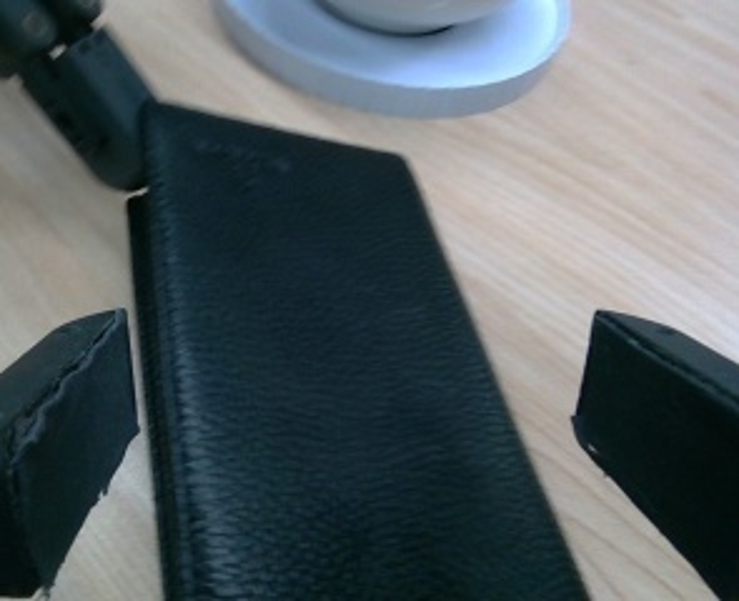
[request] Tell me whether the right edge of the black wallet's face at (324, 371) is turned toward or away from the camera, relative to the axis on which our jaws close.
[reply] away
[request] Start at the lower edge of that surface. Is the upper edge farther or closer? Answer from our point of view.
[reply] farther
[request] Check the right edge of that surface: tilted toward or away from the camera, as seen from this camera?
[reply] away
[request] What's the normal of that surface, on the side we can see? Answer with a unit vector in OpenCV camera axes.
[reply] x=0.38, y=-0.54, z=-0.75
